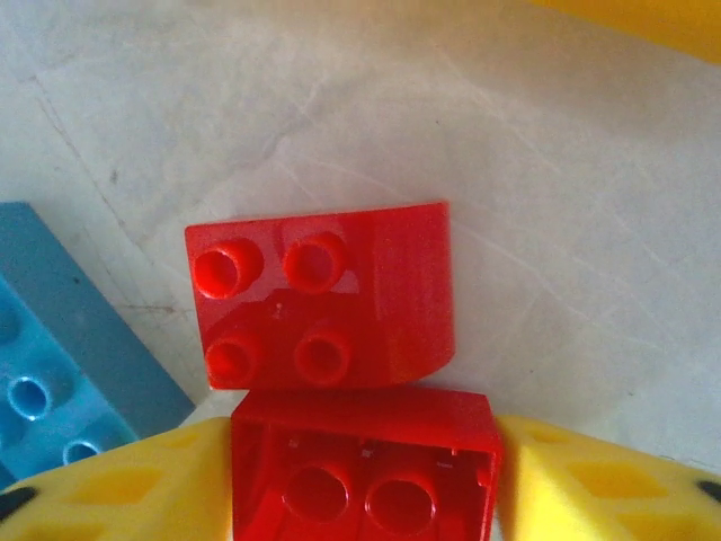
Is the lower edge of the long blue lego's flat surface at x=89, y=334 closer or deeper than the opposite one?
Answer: closer
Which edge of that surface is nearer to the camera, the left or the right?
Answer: the left edge
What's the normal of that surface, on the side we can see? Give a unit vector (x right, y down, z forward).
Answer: (0.78, -0.58, -0.23)
